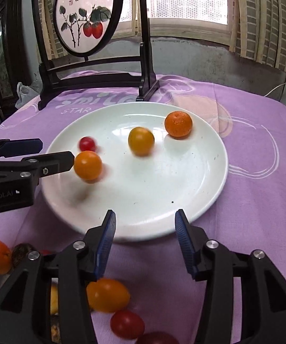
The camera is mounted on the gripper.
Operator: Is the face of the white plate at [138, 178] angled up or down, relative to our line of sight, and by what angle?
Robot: Up by 38 degrees.
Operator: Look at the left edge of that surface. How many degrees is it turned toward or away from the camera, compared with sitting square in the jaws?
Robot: Away from the camera by 3 degrees.
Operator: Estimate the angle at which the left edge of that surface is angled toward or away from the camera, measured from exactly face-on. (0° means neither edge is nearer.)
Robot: Away from the camera by 6 degrees.
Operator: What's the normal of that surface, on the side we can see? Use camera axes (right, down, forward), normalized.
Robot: [-0.06, -0.65, -0.76]
